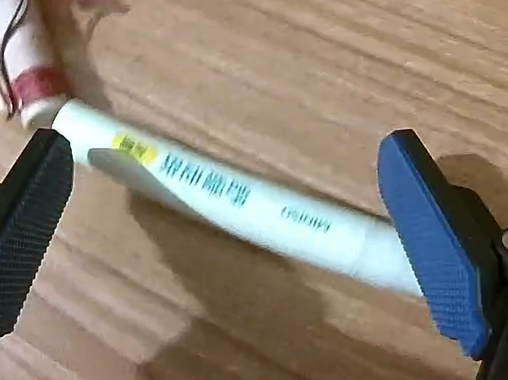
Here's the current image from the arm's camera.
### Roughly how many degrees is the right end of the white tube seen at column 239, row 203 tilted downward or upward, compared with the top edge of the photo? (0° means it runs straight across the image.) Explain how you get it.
Ends: right column 429, row 270; left column 56, row 118
Result: downward by 22°

